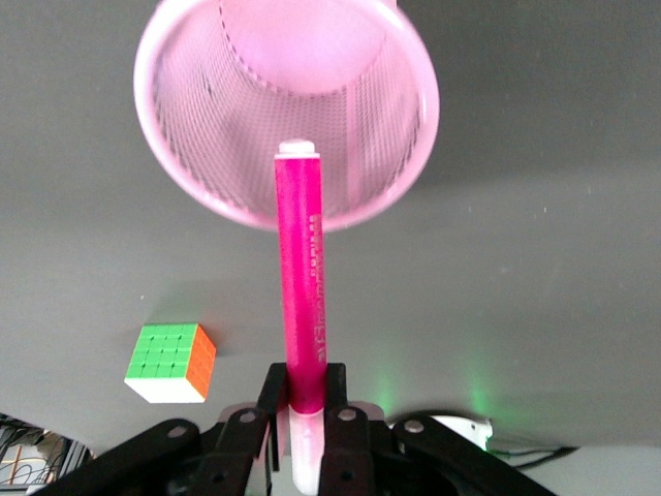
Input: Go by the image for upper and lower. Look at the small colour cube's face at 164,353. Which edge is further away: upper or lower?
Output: Upper.
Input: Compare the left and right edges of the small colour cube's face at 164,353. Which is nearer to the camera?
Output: Right.
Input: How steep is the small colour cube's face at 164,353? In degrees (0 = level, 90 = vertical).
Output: 89 degrees.
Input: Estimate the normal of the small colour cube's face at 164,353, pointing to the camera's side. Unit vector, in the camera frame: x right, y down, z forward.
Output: [-0.09, -0.64, -0.76]
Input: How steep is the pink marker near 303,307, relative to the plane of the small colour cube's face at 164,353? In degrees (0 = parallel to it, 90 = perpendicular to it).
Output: 56 degrees.
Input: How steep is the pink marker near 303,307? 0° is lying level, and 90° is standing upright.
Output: 33 degrees.
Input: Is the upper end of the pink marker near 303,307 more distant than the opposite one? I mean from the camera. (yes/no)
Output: No.
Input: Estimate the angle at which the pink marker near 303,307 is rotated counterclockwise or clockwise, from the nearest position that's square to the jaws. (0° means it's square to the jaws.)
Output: 0 degrees.
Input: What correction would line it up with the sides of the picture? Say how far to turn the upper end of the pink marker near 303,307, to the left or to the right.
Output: Turn it 2 degrees right.
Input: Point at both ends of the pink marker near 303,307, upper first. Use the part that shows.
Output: 297,139 and 310,493
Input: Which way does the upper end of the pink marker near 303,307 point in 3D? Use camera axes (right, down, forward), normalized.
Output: [-0.01, -0.96, -0.28]
